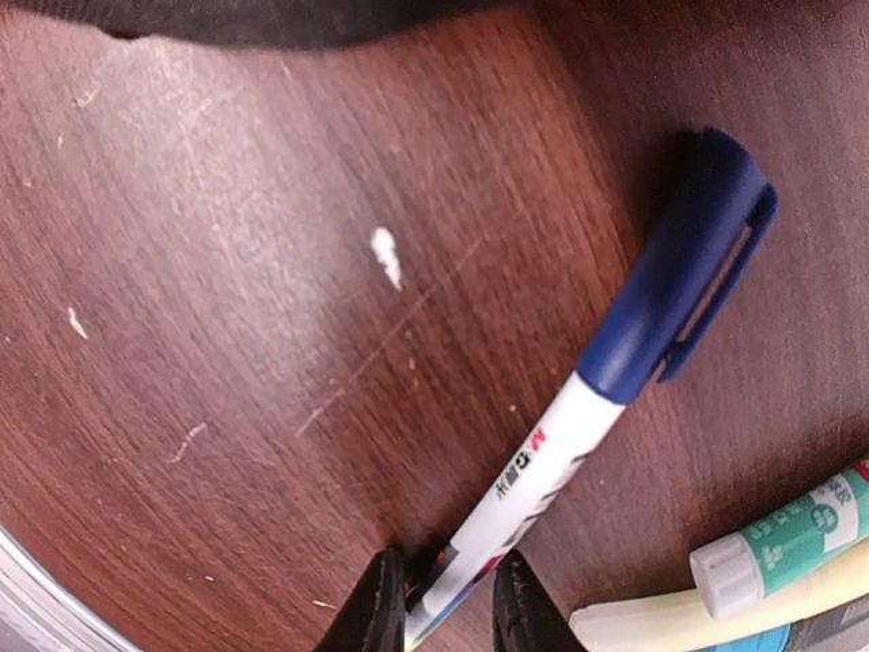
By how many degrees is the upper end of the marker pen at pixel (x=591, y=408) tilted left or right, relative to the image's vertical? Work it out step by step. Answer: Ends: upper (x=754, y=152); lower (x=389, y=634)
Result: right by 37°
